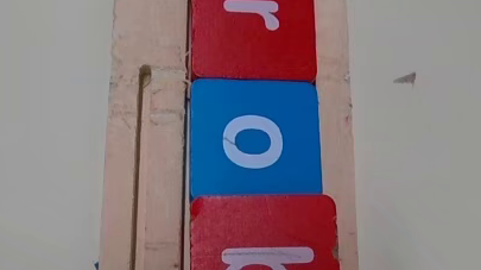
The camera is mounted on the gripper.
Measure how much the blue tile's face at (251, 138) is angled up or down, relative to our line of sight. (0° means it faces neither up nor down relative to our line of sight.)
22° up
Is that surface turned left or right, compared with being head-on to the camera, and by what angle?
9° right
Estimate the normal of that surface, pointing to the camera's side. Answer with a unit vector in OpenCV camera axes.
(0.13, -0.38, -0.92)
